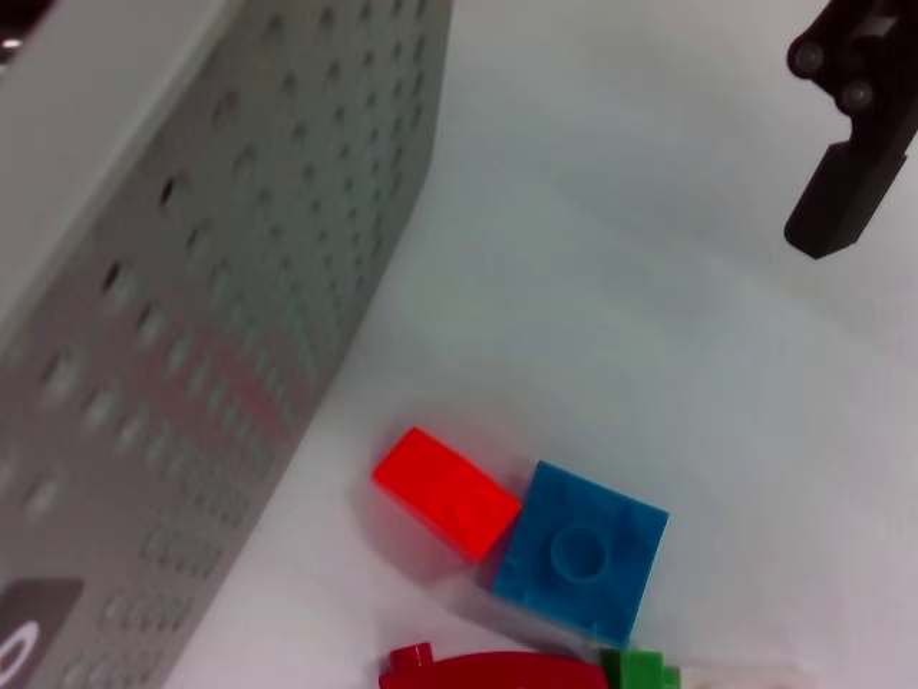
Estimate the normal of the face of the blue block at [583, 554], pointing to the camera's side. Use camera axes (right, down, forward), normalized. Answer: (0.06, -0.33, -0.94)
